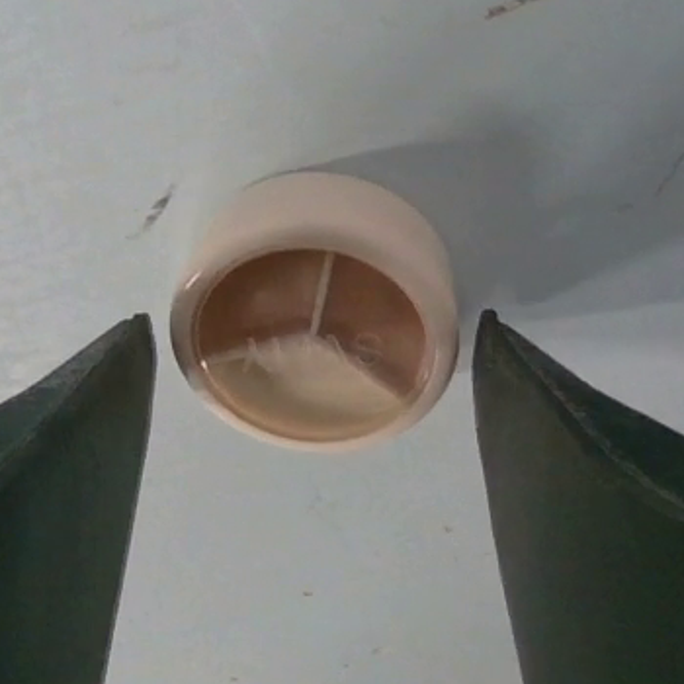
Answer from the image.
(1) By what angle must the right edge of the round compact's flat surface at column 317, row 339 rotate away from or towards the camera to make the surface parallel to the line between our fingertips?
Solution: turn it away from the camera by 6°
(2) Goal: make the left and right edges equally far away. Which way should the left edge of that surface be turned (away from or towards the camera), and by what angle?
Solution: turn it towards the camera by 7°
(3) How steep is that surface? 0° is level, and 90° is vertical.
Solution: 4°
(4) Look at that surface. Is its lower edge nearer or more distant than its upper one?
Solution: more distant
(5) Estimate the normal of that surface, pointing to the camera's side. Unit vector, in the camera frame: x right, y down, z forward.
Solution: (-0.08, 0.55, -0.83)
